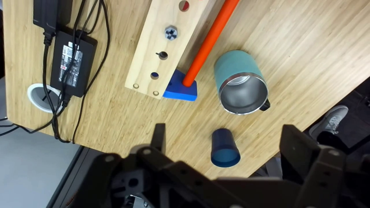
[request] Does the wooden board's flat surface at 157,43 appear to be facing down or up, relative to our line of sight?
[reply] Down.
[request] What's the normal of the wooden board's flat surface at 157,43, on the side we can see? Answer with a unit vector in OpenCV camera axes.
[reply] [-0.05, 0.61, -0.79]
